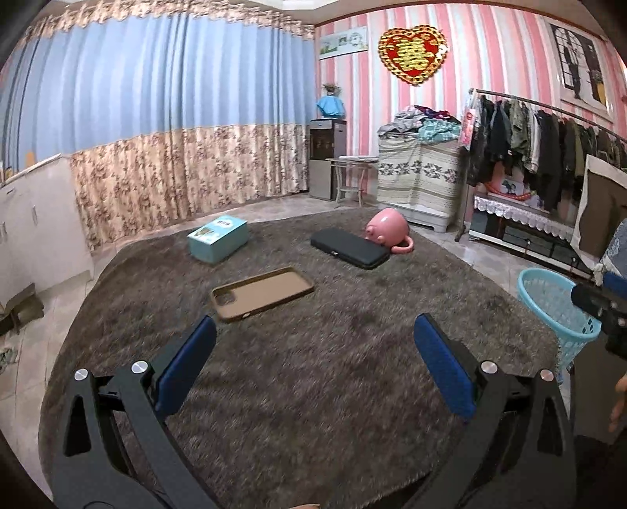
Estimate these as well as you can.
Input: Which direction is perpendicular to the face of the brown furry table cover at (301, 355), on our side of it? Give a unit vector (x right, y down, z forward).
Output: (0.00, -0.89, -0.45)
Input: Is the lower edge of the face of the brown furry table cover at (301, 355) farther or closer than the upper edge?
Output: Closer
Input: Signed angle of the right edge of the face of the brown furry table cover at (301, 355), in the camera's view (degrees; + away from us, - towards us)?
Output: -2
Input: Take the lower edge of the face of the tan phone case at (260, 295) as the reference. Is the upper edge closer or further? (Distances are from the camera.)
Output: Further
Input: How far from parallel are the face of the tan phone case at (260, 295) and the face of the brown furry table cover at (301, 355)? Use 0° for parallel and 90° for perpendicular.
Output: 1 deg
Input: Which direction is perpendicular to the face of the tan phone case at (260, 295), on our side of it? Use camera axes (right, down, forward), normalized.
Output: (0.00, -0.89, -0.45)
